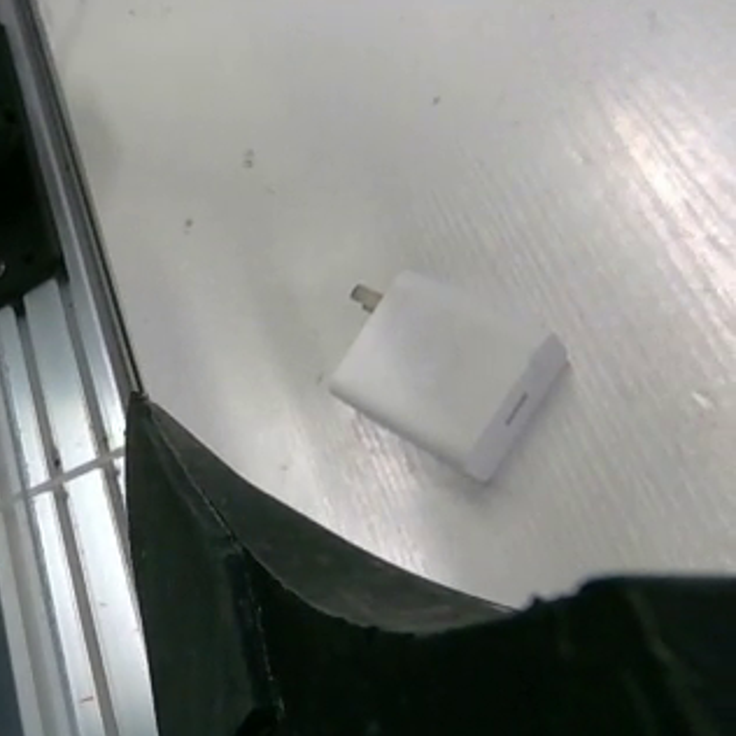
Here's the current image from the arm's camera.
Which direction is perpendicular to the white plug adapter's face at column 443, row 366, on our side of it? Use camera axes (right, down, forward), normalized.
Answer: [-0.32, -0.26, -0.91]
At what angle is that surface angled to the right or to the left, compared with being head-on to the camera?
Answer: to the left by 16°
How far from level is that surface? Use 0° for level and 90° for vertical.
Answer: 1°
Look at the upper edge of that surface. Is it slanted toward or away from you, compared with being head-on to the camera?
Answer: away from me
